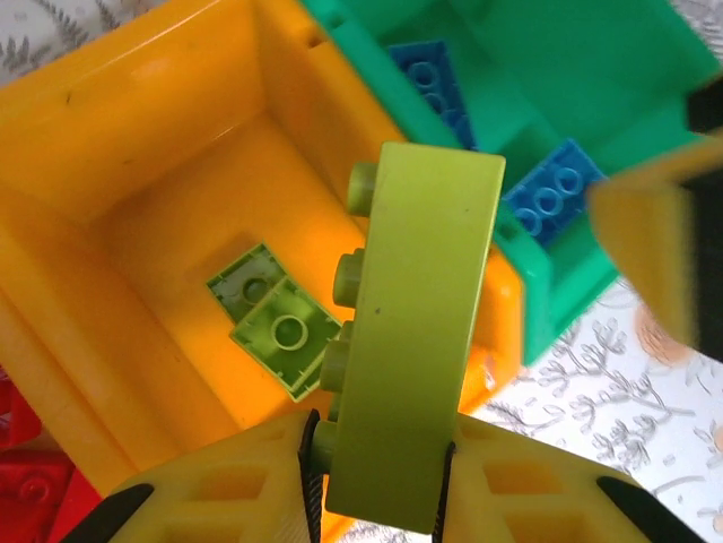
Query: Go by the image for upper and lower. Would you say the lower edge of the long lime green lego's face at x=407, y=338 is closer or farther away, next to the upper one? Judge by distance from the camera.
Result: Farther away
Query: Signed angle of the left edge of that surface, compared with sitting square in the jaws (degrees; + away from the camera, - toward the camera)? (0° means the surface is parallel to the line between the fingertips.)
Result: 2
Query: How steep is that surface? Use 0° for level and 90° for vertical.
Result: 18°
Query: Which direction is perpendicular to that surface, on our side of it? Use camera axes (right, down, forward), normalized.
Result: [-0.06, 0.09, -0.99]
